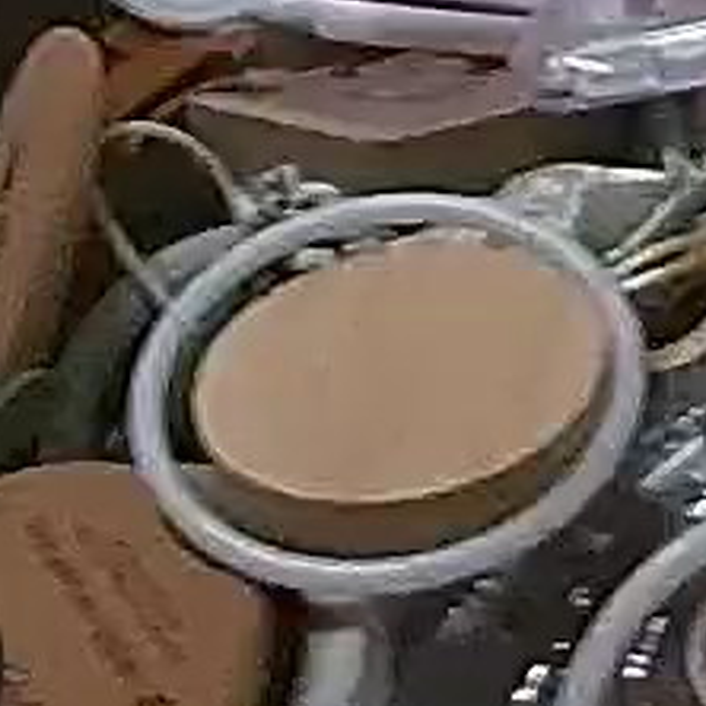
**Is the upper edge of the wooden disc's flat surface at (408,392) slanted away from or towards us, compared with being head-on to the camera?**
Away

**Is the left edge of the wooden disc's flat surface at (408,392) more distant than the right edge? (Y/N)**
Y

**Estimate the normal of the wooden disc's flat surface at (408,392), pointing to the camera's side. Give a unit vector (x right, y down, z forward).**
x=-0.18, y=-0.76, z=-0.62

